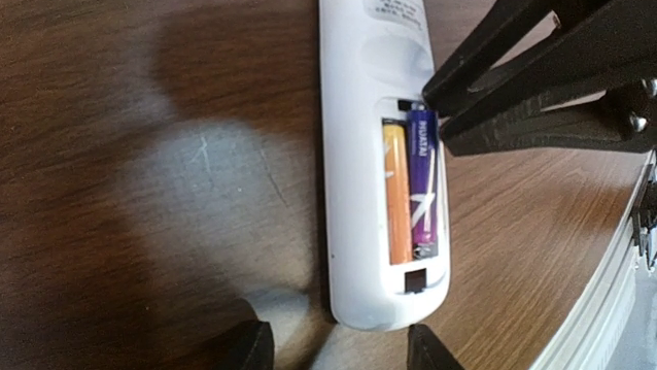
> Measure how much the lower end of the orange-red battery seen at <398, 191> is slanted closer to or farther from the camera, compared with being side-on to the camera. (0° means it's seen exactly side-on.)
Closer by 3 degrees
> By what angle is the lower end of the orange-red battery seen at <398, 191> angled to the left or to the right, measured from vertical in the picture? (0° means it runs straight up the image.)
Right by 3 degrees
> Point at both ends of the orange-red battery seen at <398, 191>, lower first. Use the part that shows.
<400, 264> and <394, 119>
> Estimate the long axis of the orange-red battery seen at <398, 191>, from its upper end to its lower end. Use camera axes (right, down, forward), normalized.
(0.03, 1.00, -0.07)
